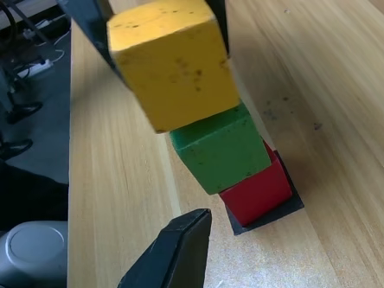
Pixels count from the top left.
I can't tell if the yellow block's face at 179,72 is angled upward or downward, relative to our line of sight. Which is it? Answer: down
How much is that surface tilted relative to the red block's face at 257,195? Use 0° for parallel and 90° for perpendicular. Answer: 7 deg
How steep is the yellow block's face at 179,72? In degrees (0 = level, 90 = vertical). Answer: 80 deg
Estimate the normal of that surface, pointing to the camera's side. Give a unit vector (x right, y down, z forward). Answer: (0.13, 0.52, -0.85)
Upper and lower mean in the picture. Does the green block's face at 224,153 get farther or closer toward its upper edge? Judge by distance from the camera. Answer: closer
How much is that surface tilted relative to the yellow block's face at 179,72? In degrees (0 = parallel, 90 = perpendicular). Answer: 6 deg
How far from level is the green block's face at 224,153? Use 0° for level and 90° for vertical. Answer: 86 deg
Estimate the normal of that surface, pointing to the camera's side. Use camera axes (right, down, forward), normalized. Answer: (0.19, 0.57, -0.80)
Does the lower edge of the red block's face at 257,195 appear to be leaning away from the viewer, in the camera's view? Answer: yep
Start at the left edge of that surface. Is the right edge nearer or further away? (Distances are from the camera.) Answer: further away
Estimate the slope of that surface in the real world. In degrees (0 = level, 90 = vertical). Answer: 85 deg
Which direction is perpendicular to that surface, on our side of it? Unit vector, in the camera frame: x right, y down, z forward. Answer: (0.25, 0.53, -0.81)
